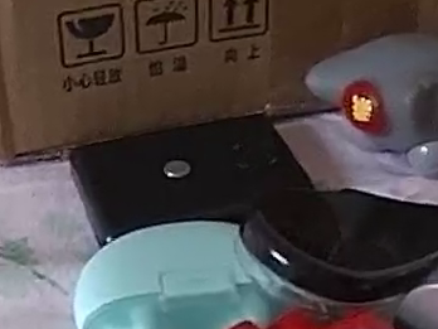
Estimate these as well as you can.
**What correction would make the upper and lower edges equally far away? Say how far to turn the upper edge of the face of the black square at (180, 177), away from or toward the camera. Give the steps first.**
Normal (right, down, forward): [0.02, -0.81, -0.59]
Result: Turn it 53° toward the camera

